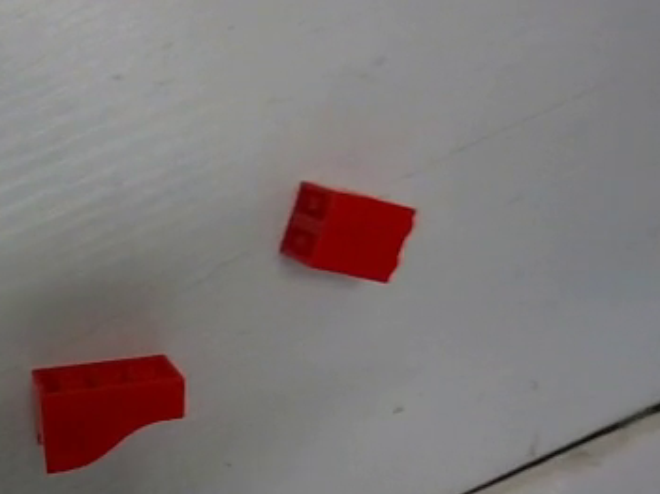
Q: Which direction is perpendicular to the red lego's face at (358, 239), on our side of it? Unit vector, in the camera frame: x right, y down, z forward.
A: (0.43, 0.19, -0.88)
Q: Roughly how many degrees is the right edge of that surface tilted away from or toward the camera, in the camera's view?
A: away by 28°
